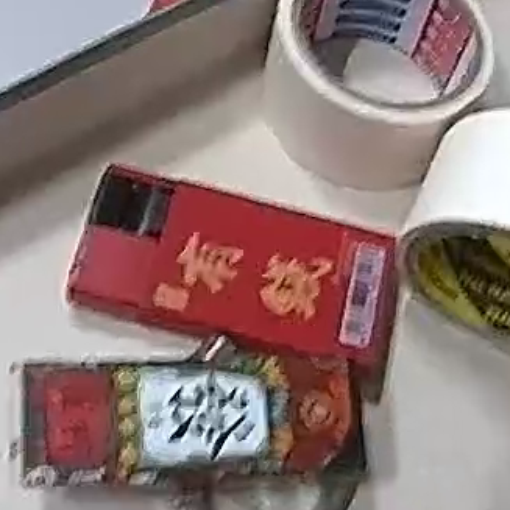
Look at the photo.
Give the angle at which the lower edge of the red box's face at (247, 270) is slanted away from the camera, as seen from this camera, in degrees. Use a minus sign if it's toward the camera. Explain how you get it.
Normal (right, down, forward): x=0.14, y=-0.42, z=-0.90
Result: -24

